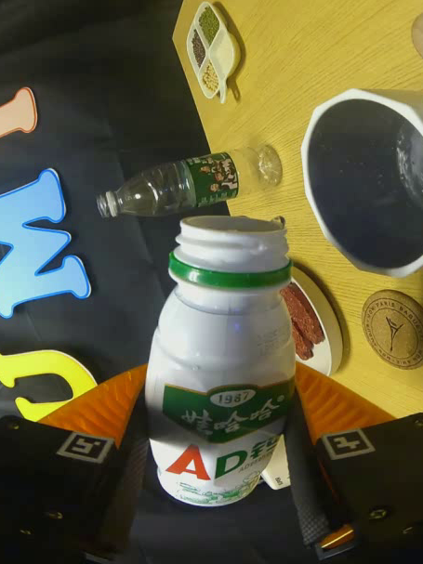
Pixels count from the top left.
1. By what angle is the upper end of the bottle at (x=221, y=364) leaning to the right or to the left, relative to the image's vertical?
6 degrees to the right
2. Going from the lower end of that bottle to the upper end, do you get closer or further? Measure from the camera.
Closer
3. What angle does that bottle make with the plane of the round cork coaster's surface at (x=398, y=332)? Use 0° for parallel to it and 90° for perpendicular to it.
18 degrees
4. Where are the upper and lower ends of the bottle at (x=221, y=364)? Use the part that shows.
(x=236, y=216) and (x=204, y=505)
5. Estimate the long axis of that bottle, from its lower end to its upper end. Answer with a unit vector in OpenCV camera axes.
[0.08, -0.98, -0.18]
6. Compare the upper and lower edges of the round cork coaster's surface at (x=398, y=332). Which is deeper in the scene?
The lower edge
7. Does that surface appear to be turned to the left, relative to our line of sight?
Yes
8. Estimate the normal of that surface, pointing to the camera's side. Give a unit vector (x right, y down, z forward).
[-0.94, 0.27, -0.18]
